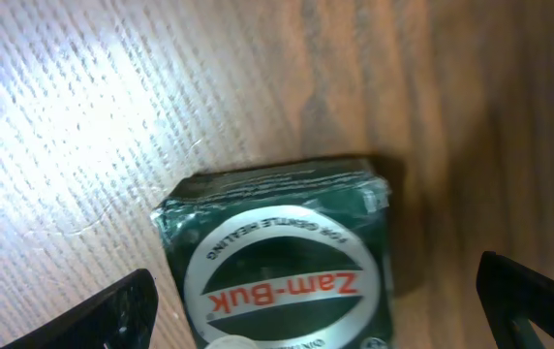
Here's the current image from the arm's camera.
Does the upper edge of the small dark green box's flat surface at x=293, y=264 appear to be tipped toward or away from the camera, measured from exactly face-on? toward
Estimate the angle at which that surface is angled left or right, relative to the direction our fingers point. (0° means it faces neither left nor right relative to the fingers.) 2 degrees right
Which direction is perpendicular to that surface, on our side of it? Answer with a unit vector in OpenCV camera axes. [-0.06, 0.28, -0.96]
